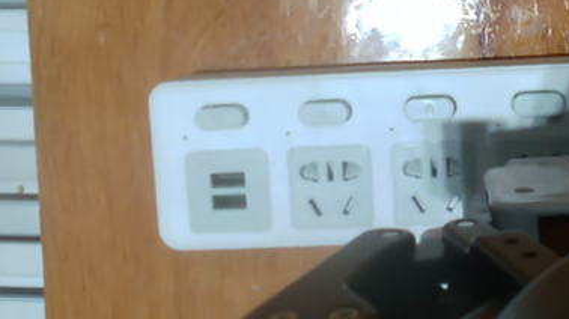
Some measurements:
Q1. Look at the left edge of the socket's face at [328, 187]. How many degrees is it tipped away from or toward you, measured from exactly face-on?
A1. away by 14 degrees

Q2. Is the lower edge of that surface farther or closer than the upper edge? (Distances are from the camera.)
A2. farther

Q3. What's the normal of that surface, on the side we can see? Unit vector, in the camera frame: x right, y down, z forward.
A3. x=-0.30, y=0.23, z=-0.93

